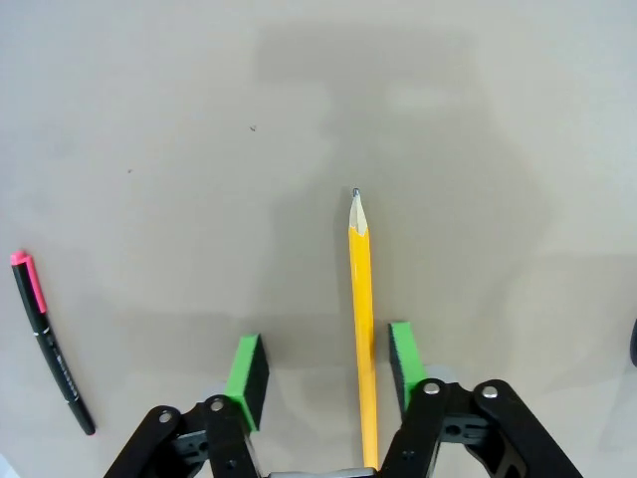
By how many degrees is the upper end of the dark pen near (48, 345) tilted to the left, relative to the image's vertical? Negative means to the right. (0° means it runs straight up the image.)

22

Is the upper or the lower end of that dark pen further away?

the lower end

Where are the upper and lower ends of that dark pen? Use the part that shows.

(17, 251) and (92, 433)

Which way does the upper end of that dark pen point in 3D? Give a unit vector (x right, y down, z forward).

x=-0.04, y=-0.95, z=-0.31

